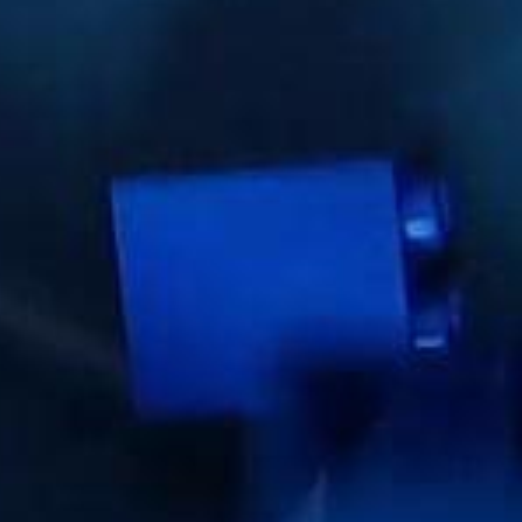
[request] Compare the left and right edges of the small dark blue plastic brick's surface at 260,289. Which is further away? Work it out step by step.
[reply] Normal (right, down, forward): [-0.22, 0.13, -0.97]
Result: the left edge
